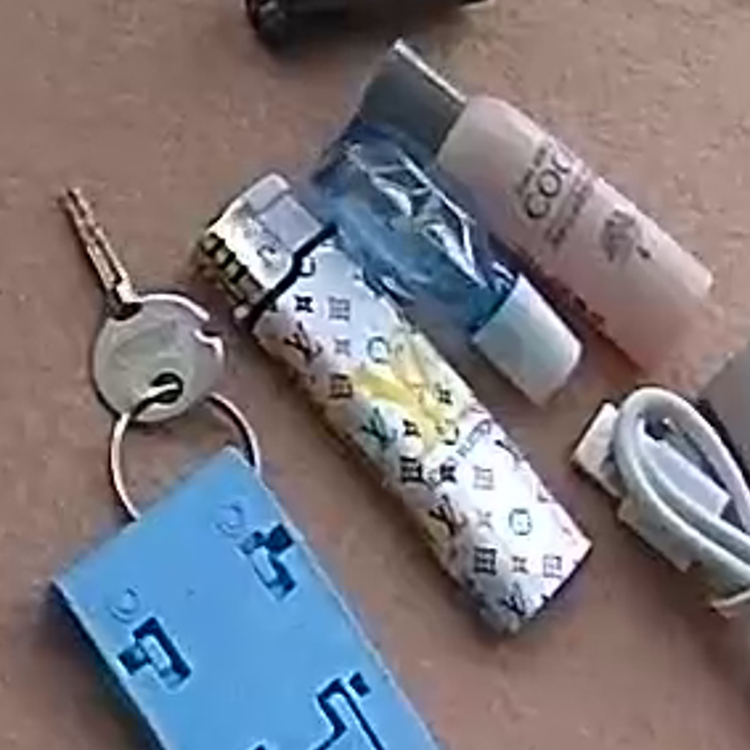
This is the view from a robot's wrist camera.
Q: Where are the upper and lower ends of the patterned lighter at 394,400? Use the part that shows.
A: 224,206 and 551,601
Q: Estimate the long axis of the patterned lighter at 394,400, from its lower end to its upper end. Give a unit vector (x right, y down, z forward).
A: (-0.68, -0.73, 0.08)
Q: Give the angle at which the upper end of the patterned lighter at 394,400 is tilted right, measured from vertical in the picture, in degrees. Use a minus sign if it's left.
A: -40
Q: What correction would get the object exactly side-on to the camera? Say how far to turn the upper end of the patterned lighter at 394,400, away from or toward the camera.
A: Turn it 3 degrees toward the camera
